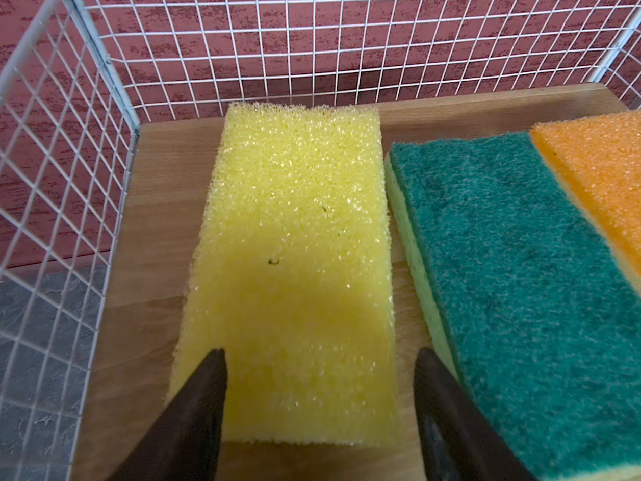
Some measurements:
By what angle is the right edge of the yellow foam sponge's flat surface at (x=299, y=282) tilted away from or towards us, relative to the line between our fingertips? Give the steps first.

Normal (right, down, forward): x=0.06, y=-0.45, z=-0.89
Line between the fingertips: x=1.00, y=-0.01, z=0.01
Result: away by 3 degrees

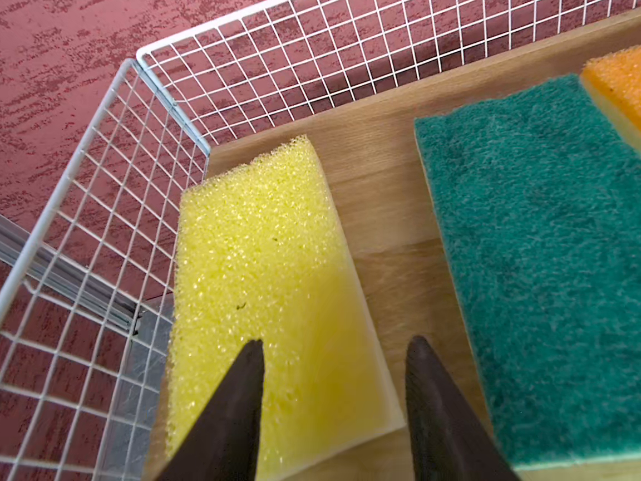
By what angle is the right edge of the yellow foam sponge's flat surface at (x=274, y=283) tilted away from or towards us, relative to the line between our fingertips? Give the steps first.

Normal (right, down, forward): x=-0.32, y=-0.48, z=-0.82
Line between the fingertips: x=1.00, y=0.00, z=-0.02
Result: towards by 17 degrees

